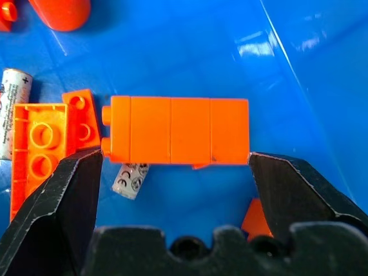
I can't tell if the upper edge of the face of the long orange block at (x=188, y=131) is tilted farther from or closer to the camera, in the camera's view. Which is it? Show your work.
Normal (right, down, forward): (0.16, -0.15, -0.98)
Result: farther
